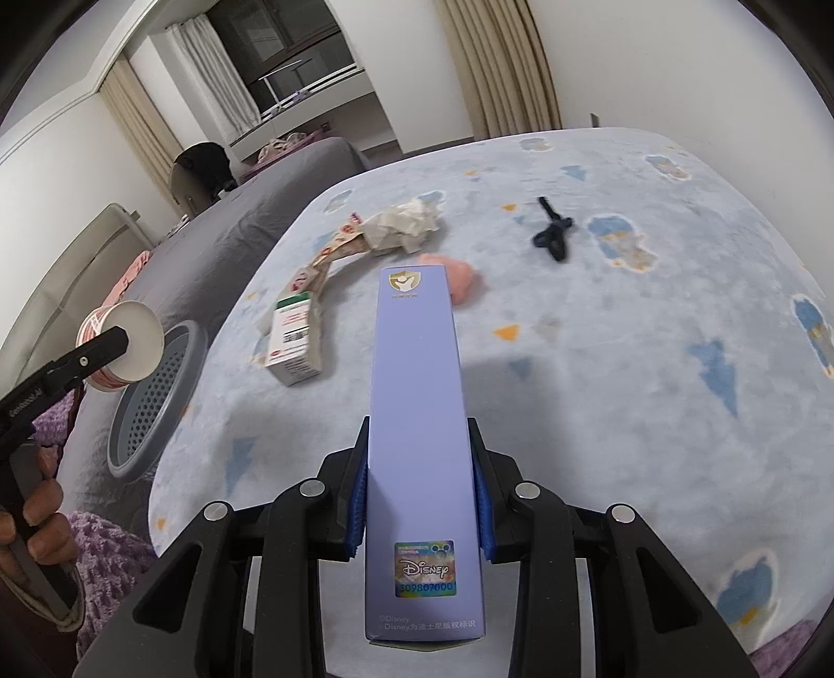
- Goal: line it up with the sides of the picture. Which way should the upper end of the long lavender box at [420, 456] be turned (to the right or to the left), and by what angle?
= Turn it to the right by 3°
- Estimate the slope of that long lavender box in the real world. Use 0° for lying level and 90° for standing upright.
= 1°
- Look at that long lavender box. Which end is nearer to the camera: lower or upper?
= The lower end
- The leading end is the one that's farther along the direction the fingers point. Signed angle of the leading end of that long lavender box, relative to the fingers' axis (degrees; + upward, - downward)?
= 38
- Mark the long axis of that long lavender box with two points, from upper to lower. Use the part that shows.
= [411, 265] and [429, 643]
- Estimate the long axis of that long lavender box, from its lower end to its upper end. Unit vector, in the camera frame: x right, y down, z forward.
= (-0.04, -0.76, 0.65)
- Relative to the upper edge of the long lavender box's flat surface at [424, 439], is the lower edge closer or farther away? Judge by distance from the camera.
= Closer
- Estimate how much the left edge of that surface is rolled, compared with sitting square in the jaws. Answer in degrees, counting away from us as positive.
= 3
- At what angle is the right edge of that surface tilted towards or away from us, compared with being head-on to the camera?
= Towards us by 2°
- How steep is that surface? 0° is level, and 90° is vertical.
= 16°
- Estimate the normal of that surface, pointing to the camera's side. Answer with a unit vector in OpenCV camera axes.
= (-0.06, -0.65, -0.76)
